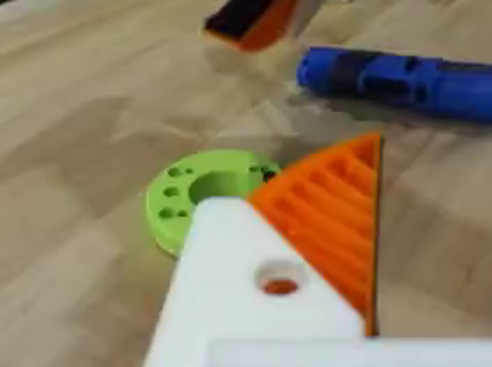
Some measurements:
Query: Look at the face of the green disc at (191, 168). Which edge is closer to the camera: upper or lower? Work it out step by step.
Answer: Normal (right, down, forward): (-0.04, -0.76, -0.65)
Result: the lower edge
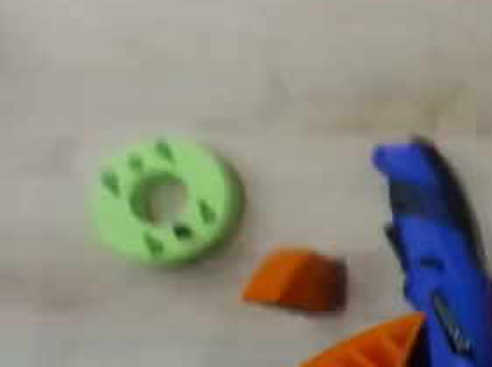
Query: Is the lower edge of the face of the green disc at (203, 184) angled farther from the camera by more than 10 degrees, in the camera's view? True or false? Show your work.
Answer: Normal (right, down, forward): (-0.38, -0.29, -0.88)
Result: false
